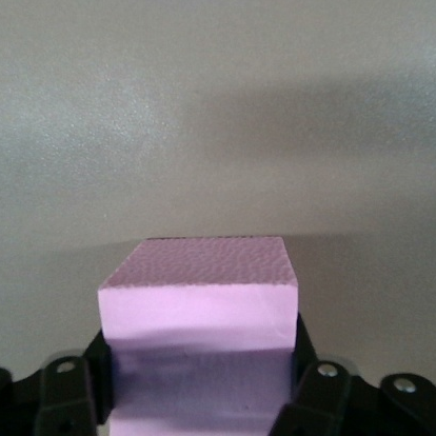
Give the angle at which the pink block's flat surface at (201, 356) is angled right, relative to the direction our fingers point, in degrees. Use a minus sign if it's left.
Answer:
-2
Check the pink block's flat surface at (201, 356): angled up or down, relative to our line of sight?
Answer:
down
